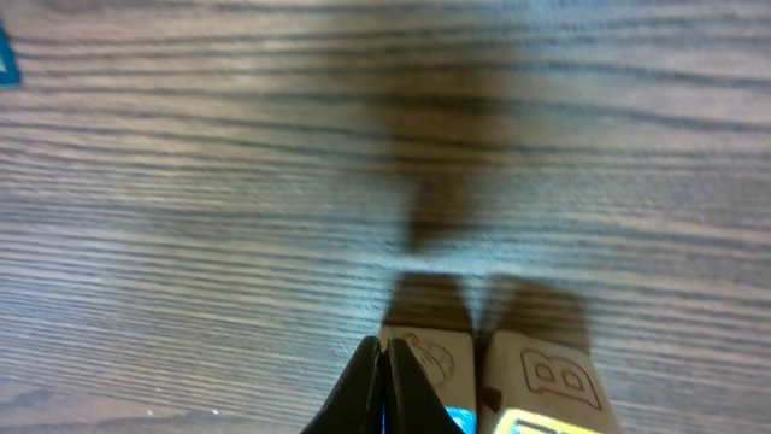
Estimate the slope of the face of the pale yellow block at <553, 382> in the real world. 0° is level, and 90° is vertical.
90 degrees.

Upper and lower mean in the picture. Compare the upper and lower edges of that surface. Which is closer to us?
Lower.

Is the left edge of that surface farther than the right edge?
No.

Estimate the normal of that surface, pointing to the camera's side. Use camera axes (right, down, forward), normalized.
[0.20, -0.90, -0.39]

